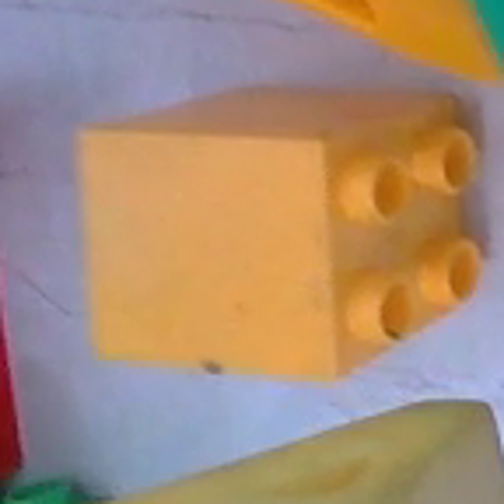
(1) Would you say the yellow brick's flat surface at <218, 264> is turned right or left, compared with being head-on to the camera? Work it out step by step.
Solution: Normal (right, down, forward): [-0.62, 0.25, -0.75]
Result: left
